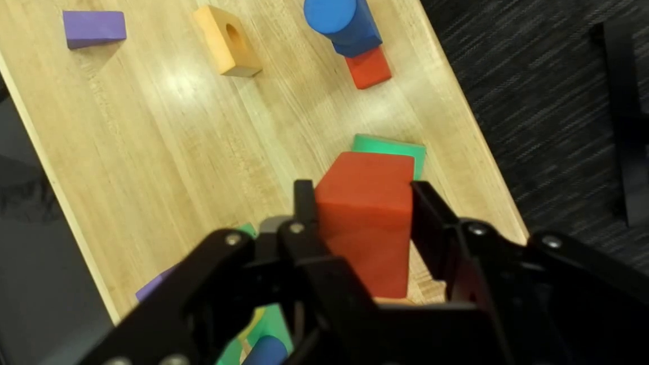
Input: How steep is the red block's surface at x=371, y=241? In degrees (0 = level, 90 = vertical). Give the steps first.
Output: Normal (right, down, forward): [-0.09, 0.42, -0.90]
Up: [-0.25, 0.19, -0.95]
Result: 16 degrees
